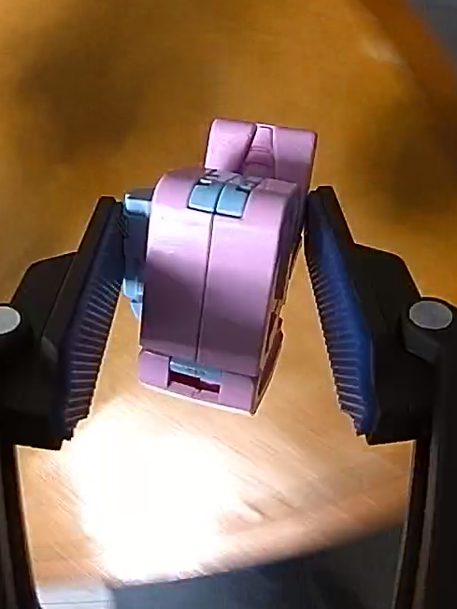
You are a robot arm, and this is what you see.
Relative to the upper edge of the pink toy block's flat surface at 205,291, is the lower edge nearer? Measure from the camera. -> no
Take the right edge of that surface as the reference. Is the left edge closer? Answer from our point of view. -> no
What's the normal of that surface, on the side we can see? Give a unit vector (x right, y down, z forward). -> (-0.25, 0.51, -0.82)
